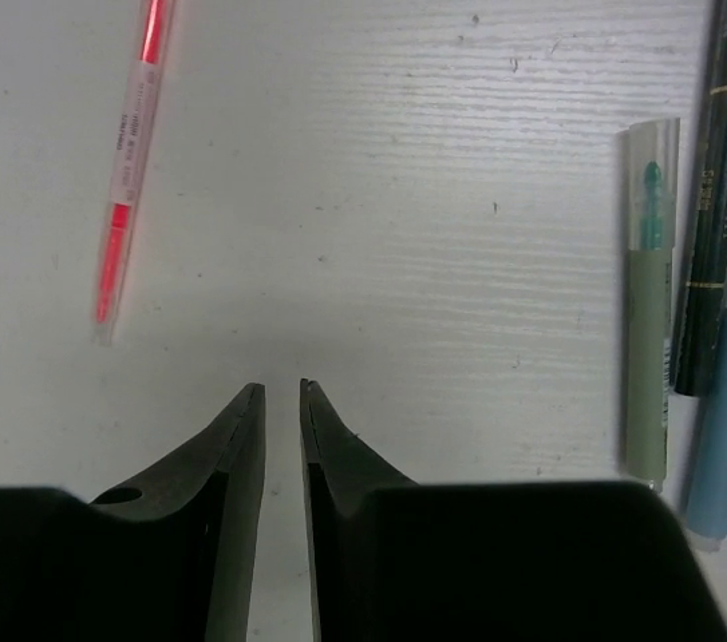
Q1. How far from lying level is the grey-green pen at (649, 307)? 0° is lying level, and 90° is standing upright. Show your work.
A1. Ends: lower (645, 489); upper (652, 121)
Axis, upper to lower (right, down, forward): [0.05, 0.99, 0.13]
Up: [-0.04, 0.16, -0.99]
Result: 2°

